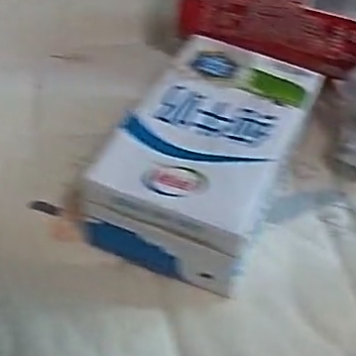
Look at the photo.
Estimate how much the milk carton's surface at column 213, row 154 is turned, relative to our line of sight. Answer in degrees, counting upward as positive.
46
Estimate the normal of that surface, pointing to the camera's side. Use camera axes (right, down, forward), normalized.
(0.04, -0.69, -0.72)
